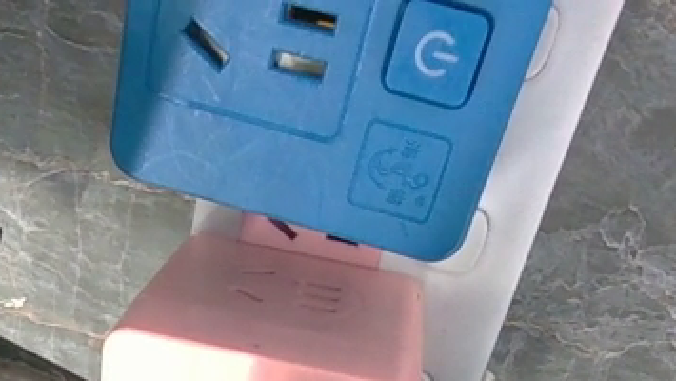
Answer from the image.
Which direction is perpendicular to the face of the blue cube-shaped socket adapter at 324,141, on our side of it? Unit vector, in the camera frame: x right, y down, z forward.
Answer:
x=-0.10, y=0.21, z=-0.97
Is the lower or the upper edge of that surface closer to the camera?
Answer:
The upper edge.
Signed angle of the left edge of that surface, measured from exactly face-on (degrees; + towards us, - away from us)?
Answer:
-7
